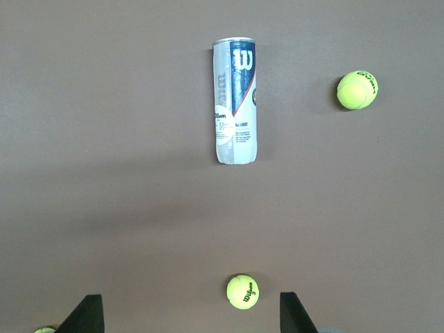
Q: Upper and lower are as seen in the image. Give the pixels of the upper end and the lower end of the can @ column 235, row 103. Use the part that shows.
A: column 231, row 37 and column 239, row 164
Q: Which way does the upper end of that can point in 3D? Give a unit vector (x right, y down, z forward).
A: (-0.08, -0.98, -0.18)
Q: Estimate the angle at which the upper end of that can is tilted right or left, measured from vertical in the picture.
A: left by 4 deg
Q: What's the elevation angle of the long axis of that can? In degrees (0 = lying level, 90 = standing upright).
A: 0 deg
